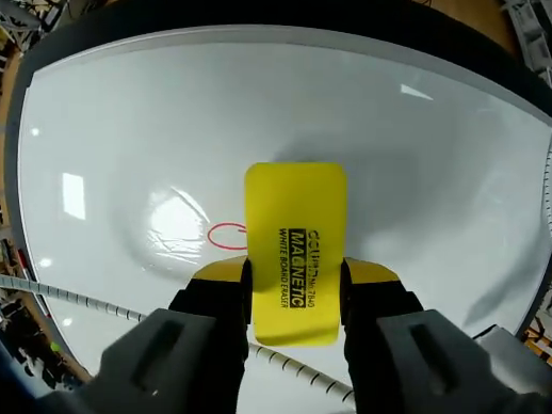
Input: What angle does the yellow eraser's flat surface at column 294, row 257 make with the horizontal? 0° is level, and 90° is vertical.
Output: 5 degrees.
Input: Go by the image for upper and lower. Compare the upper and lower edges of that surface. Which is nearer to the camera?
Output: Upper.
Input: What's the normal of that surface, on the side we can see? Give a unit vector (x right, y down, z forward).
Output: (-0.11, 0.13, -0.99)
